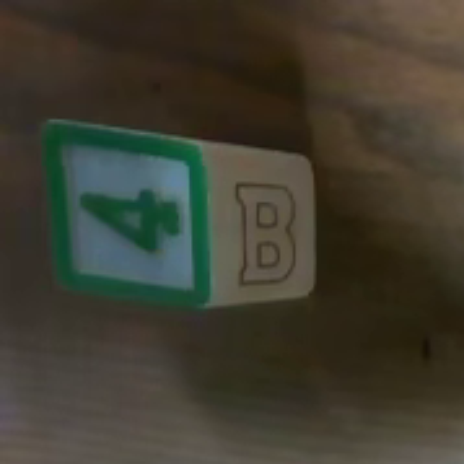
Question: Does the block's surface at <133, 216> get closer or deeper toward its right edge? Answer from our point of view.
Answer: Closer

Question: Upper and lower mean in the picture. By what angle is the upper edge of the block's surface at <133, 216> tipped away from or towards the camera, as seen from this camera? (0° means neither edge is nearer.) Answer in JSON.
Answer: {"direction": "towards", "degrees": 2}

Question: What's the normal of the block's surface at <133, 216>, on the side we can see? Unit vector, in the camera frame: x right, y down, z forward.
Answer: x=-0.61, y=0.03, z=-0.79

